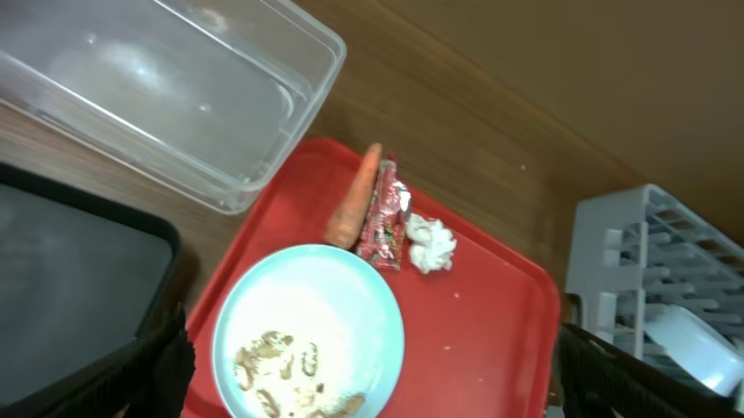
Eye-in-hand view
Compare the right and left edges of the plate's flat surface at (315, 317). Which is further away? The right edge.
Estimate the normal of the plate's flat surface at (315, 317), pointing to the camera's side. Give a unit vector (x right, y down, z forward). x=0.42, y=-0.25, z=-0.87
